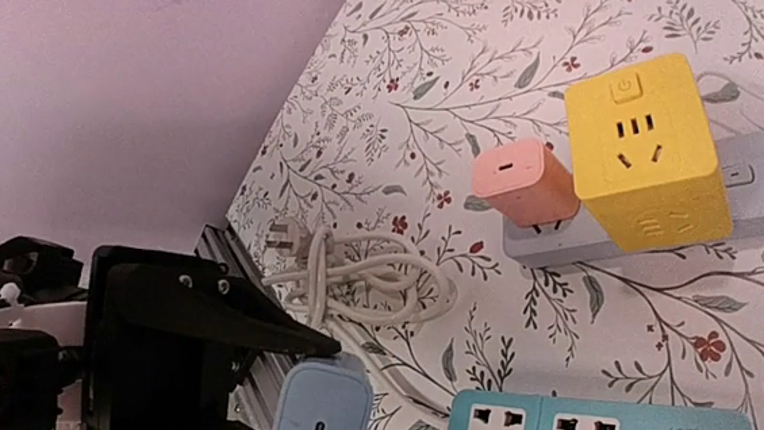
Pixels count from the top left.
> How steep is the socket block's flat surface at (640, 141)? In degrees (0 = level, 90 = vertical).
1 degree
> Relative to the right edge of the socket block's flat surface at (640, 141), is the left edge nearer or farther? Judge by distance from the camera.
Farther
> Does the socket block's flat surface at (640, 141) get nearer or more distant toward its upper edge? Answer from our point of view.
More distant
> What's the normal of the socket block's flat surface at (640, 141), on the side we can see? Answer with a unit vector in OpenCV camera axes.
[-0.71, -0.35, -0.61]
